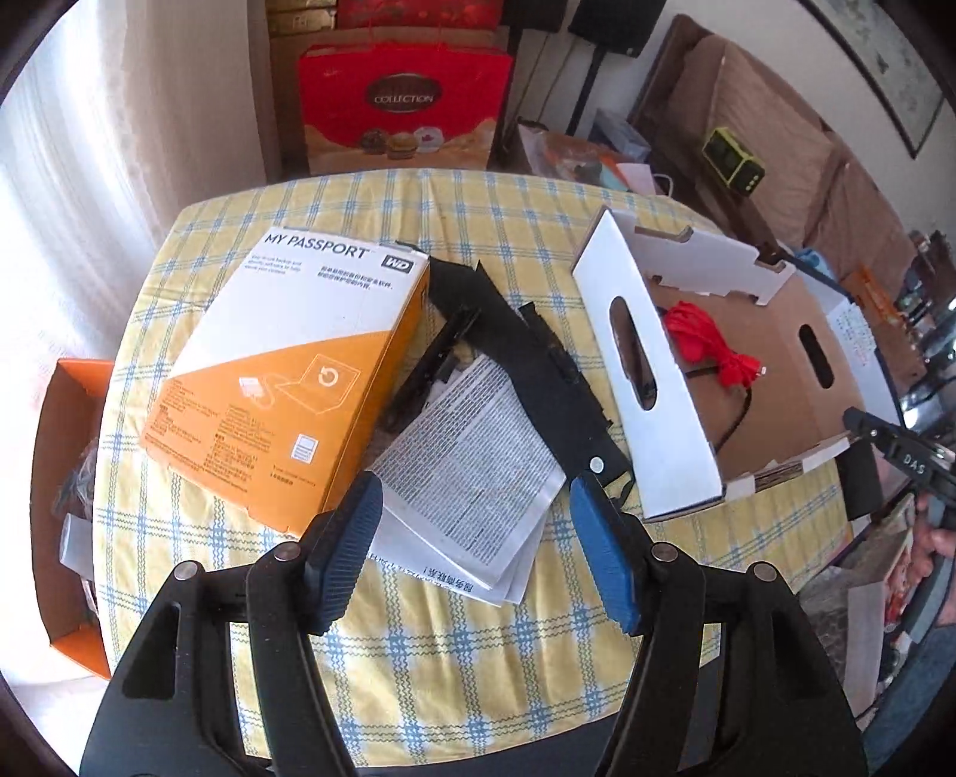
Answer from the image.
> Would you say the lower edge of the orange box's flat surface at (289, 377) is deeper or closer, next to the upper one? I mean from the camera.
closer
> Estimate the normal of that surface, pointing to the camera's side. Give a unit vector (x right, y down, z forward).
x=0.15, y=-0.43, z=-0.89
